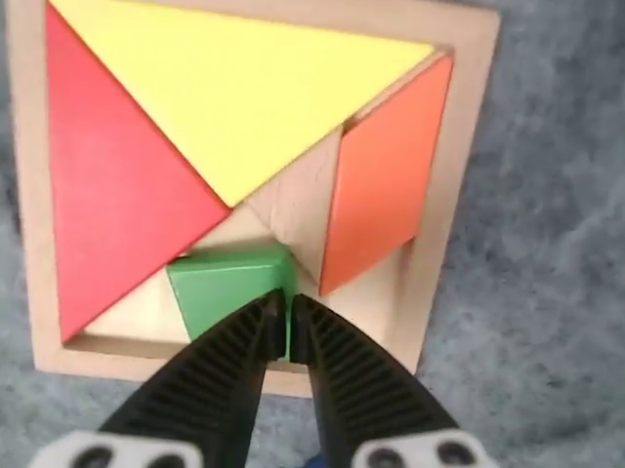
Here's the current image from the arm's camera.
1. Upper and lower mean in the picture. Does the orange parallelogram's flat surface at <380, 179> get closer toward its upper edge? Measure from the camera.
Yes
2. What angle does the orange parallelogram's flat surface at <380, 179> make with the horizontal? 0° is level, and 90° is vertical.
1°
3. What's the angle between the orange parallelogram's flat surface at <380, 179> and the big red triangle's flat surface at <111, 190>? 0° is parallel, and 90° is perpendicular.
3°
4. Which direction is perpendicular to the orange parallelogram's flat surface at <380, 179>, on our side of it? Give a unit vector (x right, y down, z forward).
x=0.03, y=0.32, z=-0.95
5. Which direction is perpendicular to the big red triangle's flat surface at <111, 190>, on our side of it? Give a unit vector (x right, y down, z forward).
x=-0.01, y=0.32, z=-0.95
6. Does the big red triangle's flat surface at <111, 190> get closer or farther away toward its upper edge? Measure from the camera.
Closer
